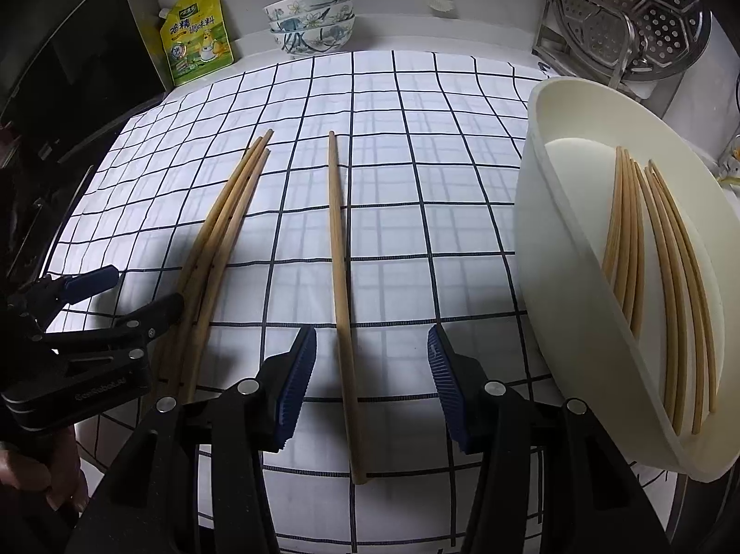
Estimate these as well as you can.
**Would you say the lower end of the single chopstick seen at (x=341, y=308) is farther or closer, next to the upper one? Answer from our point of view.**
Closer

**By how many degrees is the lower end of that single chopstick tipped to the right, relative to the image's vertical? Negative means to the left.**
4

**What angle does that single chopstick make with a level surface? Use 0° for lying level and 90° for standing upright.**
0°

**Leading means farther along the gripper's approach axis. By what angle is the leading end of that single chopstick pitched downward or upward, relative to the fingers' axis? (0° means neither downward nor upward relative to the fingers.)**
Upward by 48°

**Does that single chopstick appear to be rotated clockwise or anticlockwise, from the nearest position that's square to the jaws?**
Anticlockwise

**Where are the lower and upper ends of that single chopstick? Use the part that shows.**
(x=360, y=484) and (x=332, y=131)

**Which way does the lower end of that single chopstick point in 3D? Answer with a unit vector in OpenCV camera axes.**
x=0.11, y=0.90, z=-0.42

